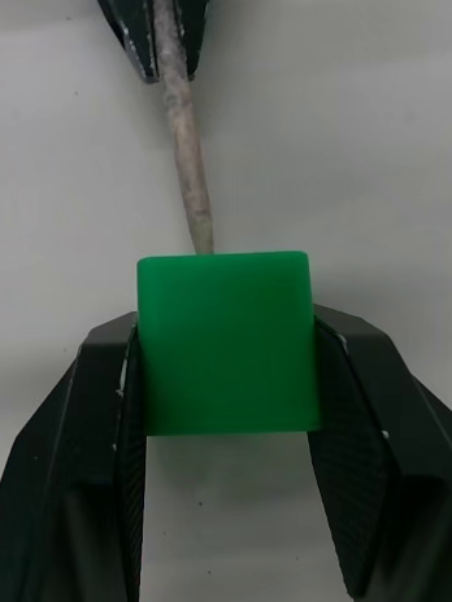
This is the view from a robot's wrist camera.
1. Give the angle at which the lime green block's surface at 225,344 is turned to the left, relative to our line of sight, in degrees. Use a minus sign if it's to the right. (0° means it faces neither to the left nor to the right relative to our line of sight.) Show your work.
Normal (right, down, forward): (0.06, -0.12, -0.99)
Result: -3
